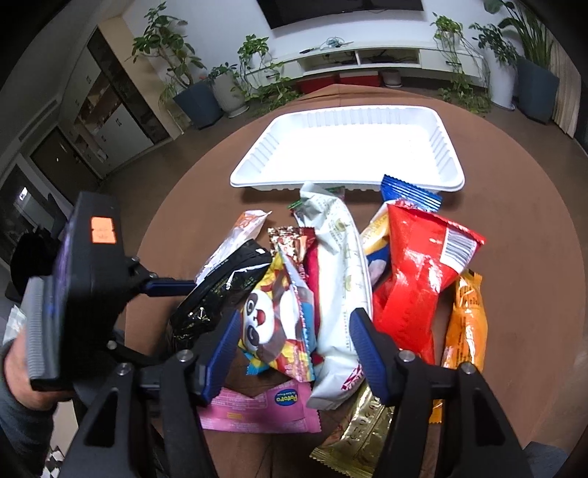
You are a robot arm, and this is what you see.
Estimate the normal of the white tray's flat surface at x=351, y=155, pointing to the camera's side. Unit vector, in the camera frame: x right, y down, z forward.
(-0.33, -0.55, -0.77)
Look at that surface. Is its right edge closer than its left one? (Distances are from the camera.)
Yes.
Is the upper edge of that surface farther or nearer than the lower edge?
Farther.
